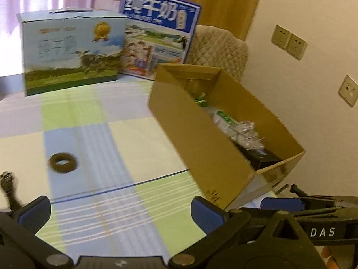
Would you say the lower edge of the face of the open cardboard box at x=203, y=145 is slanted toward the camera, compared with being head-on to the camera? No.
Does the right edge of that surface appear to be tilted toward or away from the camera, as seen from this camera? Toward the camera.
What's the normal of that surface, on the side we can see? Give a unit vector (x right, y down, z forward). (-0.83, 0.13, -0.55)
